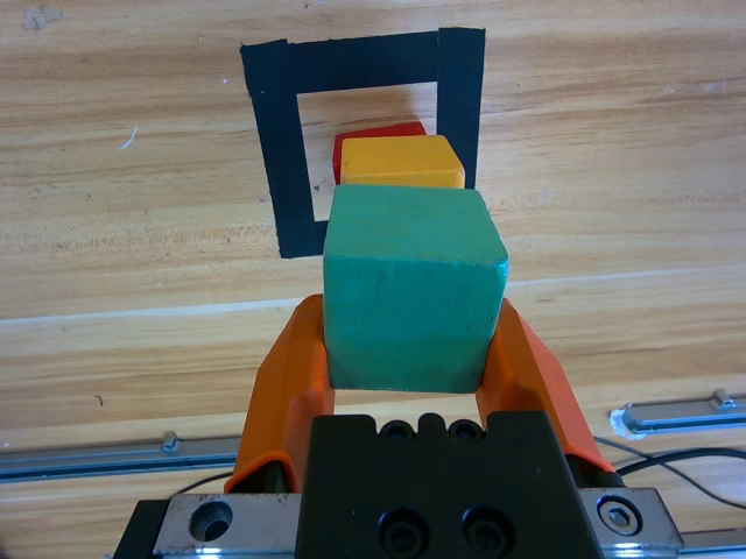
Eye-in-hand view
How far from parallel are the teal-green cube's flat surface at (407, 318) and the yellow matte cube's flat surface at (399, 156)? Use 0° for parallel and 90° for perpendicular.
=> 87°
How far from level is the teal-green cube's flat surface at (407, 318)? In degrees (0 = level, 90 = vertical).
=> 5°
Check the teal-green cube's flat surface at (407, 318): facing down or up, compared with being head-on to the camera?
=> down
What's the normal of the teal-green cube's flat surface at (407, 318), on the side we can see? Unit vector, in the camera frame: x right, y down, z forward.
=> [-0.04, 0.58, -0.82]
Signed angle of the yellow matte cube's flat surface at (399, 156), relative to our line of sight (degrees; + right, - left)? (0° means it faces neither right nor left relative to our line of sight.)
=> -2
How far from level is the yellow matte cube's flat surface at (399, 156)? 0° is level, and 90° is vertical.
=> 85°
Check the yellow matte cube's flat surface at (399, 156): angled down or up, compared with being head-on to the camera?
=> up
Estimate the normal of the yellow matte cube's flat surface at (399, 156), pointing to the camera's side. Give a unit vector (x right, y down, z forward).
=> [-0.04, -0.79, -0.61]
